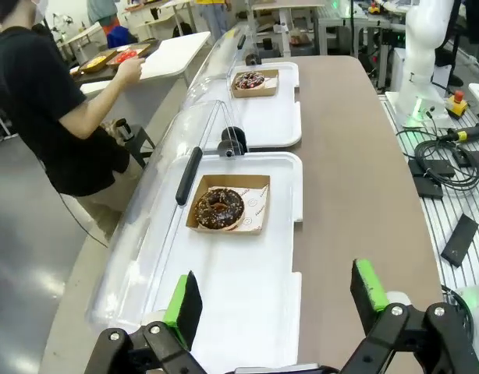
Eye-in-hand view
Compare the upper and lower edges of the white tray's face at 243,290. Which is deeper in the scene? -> The upper edge.
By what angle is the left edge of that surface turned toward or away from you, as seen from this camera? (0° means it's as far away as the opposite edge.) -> Away from me by 12°.
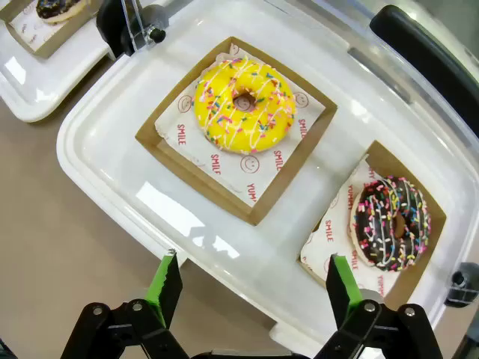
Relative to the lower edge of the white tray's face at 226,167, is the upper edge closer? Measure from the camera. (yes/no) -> No.
